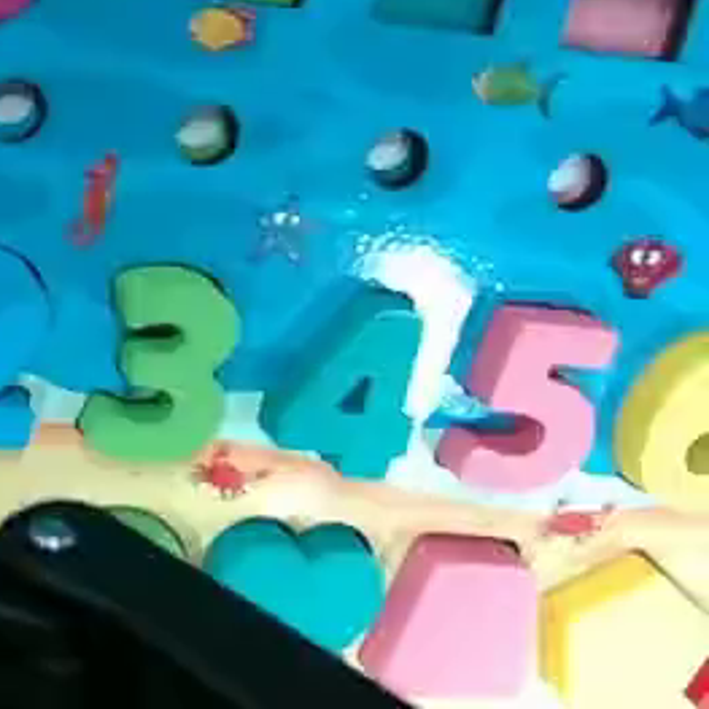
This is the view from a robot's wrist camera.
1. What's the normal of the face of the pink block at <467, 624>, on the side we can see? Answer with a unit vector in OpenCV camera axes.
x=0.50, y=0.41, z=-0.76
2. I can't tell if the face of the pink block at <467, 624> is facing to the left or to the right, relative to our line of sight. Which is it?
to the right
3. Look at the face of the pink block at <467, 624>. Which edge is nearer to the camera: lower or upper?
the upper edge
